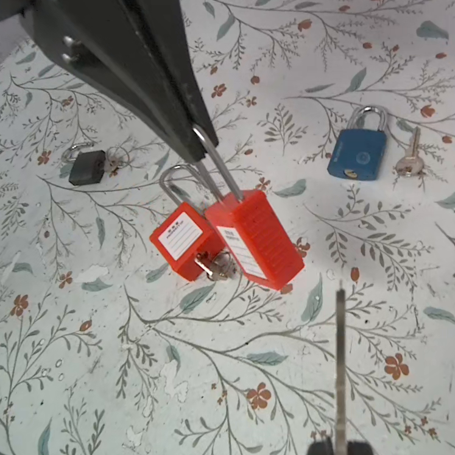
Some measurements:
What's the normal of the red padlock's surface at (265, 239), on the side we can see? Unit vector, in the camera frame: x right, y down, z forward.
x=0.39, y=0.09, z=-0.91
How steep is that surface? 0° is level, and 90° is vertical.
64 degrees
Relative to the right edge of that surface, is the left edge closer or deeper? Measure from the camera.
Closer
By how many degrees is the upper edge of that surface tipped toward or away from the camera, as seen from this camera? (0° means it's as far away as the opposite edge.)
Toward by 8 degrees
